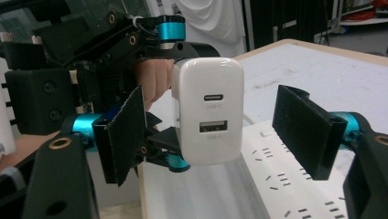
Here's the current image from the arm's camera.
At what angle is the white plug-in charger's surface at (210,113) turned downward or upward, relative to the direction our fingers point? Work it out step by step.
Normal (right, down, forward): x=0.09, y=0.31, z=-0.95
Fingers: x=0.00, y=-0.30, z=0.95
Result: downward by 1°
